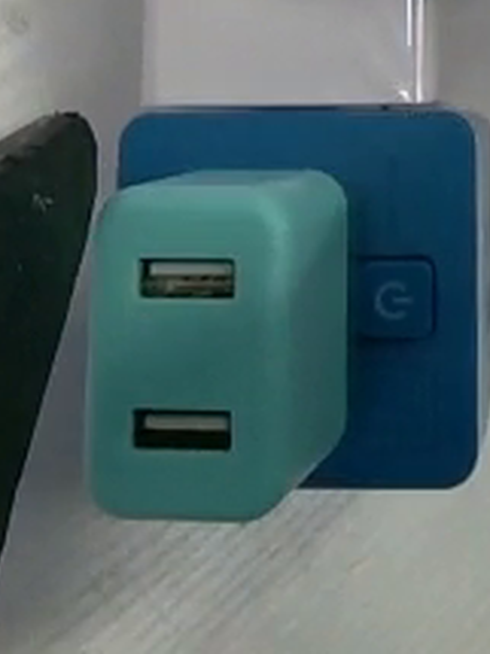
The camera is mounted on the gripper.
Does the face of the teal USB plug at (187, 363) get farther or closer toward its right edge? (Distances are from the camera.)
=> Closer.
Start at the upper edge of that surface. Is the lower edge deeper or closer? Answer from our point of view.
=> Deeper.
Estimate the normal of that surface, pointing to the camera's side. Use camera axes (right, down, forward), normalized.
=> (-0.13, 0.12, -0.98)
